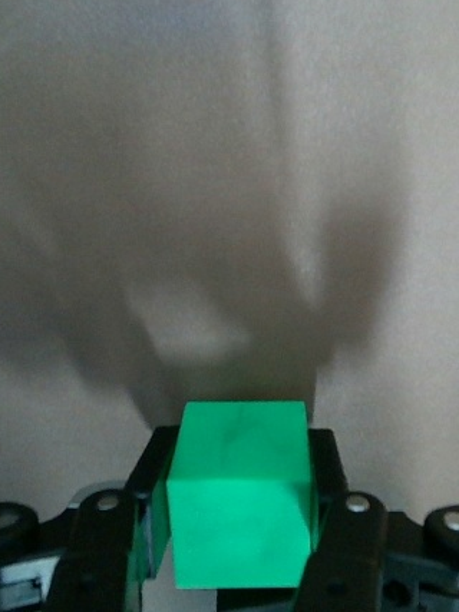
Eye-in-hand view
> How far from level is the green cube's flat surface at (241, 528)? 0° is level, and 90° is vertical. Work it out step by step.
Normal (right, down, forward): [-0.04, 0.31, -0.95]
Up: [-0.02, 0.40, -0.92]
Result: 5 degrees
